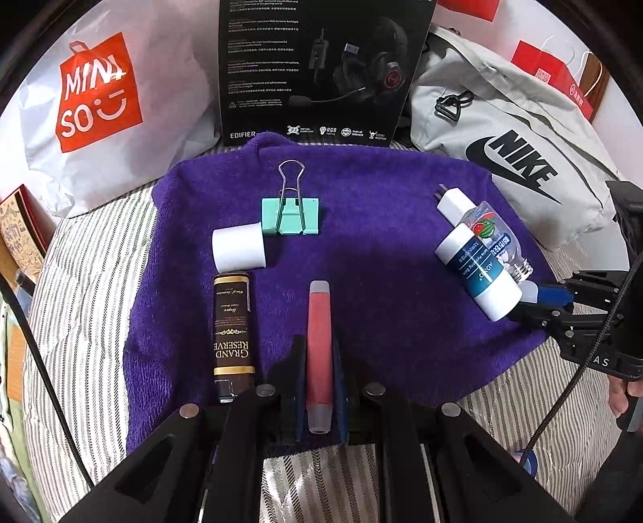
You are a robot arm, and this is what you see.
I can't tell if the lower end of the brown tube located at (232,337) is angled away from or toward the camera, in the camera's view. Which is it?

toward

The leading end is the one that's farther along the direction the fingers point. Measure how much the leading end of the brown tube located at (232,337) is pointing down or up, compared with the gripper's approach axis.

45 deg up

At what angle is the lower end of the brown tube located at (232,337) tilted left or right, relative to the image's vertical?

2 deg right

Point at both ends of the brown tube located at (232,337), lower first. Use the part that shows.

(236,402) and (232,272)

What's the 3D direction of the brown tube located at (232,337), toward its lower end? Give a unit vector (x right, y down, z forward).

[0.16, 0.82, -0.54]

